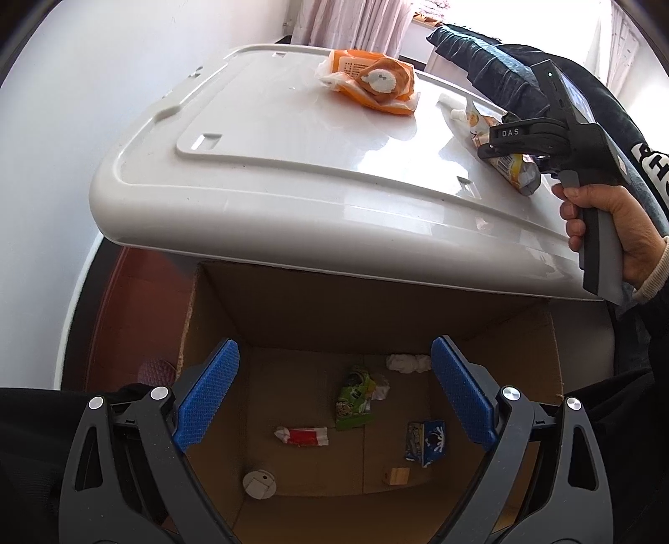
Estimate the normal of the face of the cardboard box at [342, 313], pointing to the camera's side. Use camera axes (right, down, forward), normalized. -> [-0.03, 0.88, -0.47]
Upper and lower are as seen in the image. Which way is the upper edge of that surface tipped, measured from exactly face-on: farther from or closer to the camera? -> Closer
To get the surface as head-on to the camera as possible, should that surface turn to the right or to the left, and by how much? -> Turn it 3 degrees right
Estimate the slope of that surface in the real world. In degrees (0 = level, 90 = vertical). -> 90 degrees
